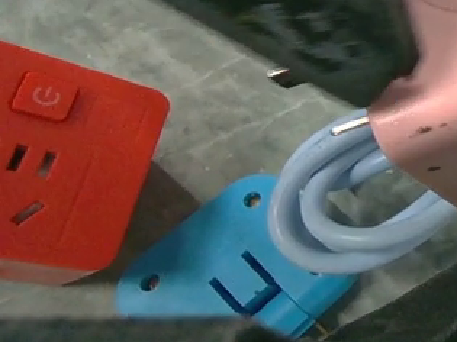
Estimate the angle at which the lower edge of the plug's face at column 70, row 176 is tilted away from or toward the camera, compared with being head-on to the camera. Toward the camera by 10 degrees.
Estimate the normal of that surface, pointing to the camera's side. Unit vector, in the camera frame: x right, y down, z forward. x=0.28, y=-0.17, z=-0.94
